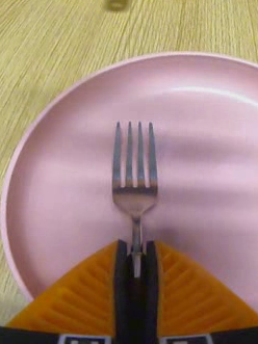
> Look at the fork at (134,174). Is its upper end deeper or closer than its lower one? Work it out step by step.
Ends: upper (134,122); lower (134,226)
Axis, lower to upper (right, down, forward): (0.01, -0.90, 0.43)
Result: Deeper.
